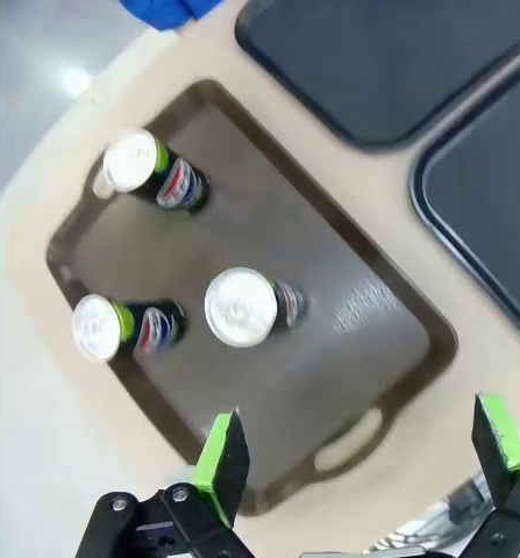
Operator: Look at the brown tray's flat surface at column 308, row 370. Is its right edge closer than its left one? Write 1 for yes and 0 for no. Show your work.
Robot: Normal (right, down, forward): (-0.28, -0.05, -0.96)
Result: 1
